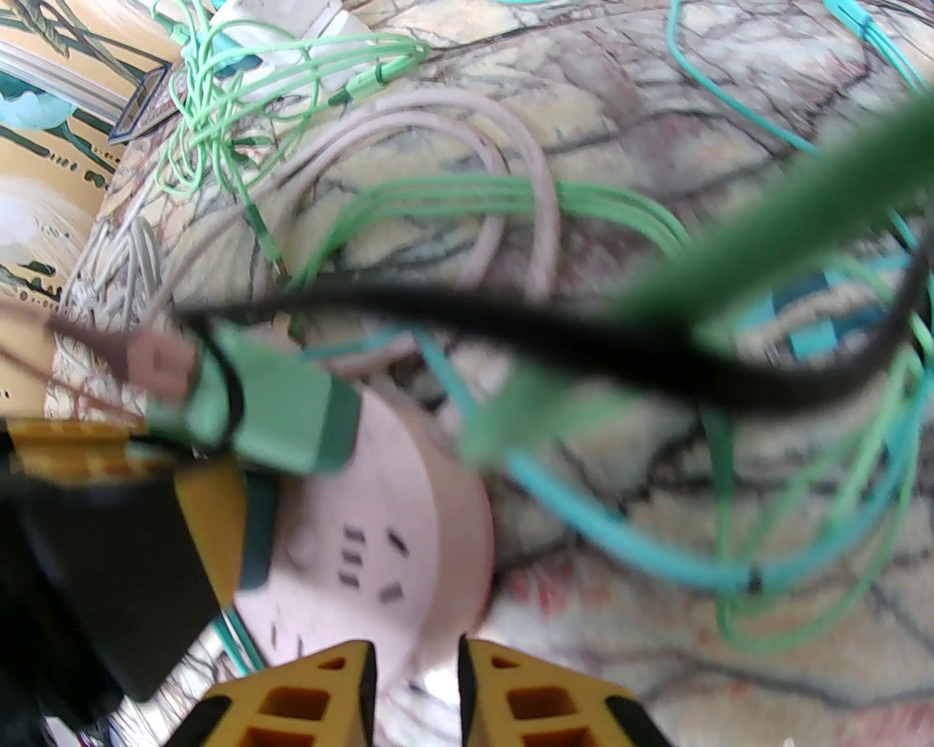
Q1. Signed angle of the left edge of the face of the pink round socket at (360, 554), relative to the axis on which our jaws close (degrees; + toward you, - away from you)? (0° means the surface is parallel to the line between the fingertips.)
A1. -33

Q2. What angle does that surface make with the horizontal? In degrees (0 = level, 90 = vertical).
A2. 2°

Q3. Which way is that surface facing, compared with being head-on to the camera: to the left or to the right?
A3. left

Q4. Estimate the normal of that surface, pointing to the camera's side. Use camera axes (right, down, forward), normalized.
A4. x=-0.46, y=-0.21, z=-0.86

